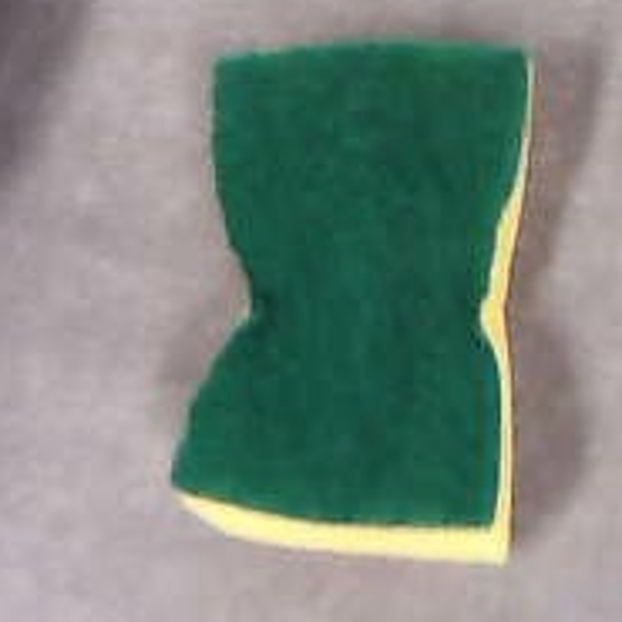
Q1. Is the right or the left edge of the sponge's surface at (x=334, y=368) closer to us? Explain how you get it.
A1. Normal (right, down, forward): [-0.22, -0.30, -0.93]
Result: the right edge

